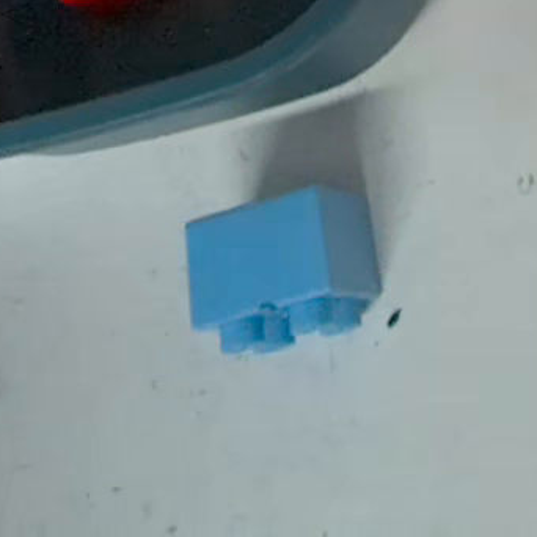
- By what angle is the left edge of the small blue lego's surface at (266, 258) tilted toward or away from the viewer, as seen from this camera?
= Away by 26 degrees
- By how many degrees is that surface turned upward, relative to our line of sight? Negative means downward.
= 3
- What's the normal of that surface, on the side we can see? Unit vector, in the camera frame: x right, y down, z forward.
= [-0.43, -0.04, -0.90]
